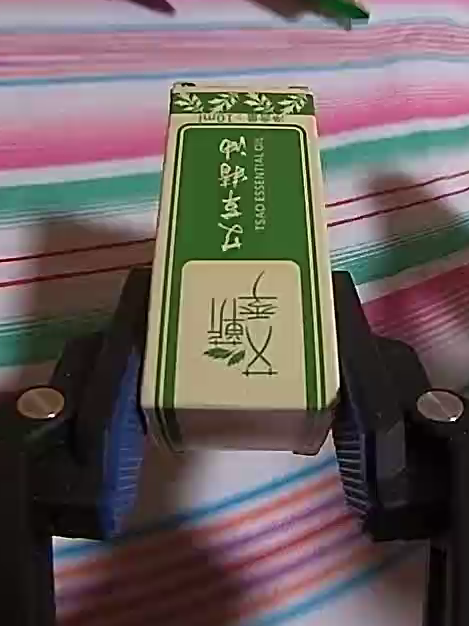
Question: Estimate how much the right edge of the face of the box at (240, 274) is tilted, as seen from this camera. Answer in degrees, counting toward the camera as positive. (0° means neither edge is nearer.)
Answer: 1

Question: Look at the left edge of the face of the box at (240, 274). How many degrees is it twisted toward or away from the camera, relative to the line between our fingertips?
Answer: away from the camera by 2 degrees

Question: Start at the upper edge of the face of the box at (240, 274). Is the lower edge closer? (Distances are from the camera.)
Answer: yep

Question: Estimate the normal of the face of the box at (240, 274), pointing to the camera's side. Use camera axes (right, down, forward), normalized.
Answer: (-0.02, -0.42, -0.91)

